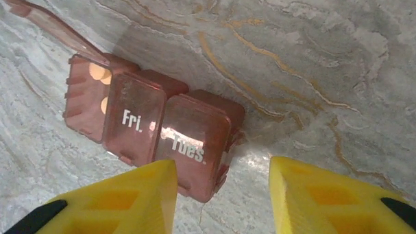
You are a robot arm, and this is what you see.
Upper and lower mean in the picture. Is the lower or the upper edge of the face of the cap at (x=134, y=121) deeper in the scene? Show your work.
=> Normal (right, down, forward): (-0.45, 0.25, -0.86)
Result: lower
